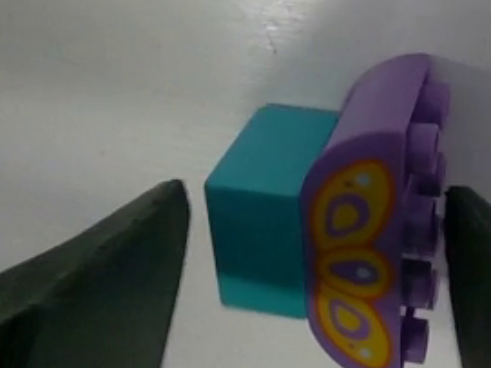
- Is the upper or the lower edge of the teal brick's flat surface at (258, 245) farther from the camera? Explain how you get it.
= Normal (right, down, forward): x=-0.49, y=0.50, z=-0.72
Result: Lower.
